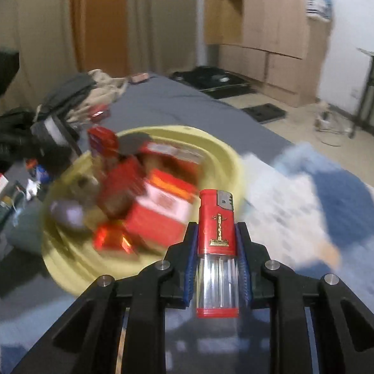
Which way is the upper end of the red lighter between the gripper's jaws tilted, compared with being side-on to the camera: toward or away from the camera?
Away

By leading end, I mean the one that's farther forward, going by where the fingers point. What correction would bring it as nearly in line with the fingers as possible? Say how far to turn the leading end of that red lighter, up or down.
Turn it down by 34 degrees

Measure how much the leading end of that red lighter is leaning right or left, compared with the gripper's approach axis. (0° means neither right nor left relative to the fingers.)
Left by 3 degrees

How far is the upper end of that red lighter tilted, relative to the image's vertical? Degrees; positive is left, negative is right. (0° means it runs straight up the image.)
2

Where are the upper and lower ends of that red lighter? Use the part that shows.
(214, 189) and (220, 318)

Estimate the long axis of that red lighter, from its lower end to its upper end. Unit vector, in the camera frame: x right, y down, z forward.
x=0.06, y=-0.79, z=0.62

